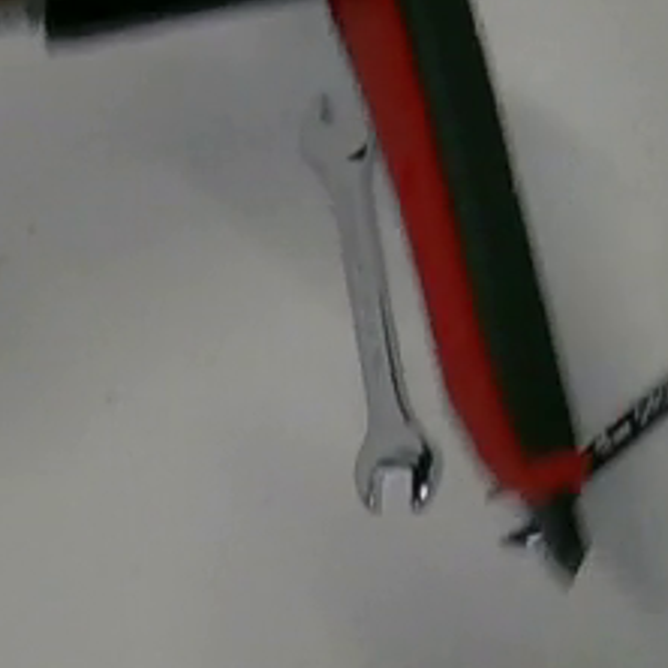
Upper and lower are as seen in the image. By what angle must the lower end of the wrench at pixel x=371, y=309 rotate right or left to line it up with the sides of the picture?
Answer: turn it left by 10 degrees
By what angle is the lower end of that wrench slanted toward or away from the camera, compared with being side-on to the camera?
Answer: toward by 29 degrees
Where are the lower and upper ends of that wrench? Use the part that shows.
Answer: x=405, y=512 and x=334, y=94
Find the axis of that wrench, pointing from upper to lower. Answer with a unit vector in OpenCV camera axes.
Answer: (0.14, 0.88, -0.45)
